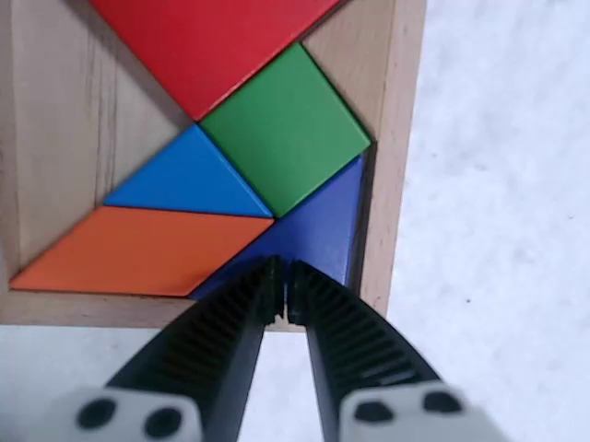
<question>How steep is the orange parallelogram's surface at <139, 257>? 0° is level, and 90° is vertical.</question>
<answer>3°</answer>
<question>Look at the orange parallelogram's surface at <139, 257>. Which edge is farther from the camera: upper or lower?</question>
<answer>lower</answer>
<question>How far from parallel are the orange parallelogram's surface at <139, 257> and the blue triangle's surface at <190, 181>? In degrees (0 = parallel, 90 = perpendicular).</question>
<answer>1°</answer>
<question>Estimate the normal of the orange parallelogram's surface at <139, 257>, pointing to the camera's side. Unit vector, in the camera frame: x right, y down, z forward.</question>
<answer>(0.09, 0.20, -0.98)</answer>
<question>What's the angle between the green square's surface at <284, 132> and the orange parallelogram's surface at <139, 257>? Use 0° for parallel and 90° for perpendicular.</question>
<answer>1°</answer>
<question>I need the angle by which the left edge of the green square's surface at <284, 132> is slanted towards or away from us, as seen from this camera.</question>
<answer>4° towards</answer>
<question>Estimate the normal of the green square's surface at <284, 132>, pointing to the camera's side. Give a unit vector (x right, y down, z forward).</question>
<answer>(0.09, 0.18, -0.98)</answer>
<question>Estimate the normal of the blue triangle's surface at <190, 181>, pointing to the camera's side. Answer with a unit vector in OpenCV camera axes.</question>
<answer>(0.07, 0.19, -0.98)</answer>
